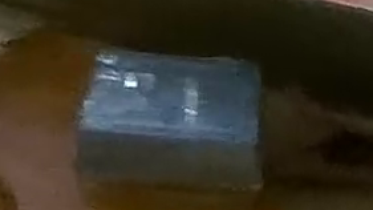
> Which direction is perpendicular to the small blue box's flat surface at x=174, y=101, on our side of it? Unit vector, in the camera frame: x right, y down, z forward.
[-0.03, -0.68, -0.73]
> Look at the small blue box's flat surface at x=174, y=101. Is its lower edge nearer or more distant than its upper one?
Nearer.
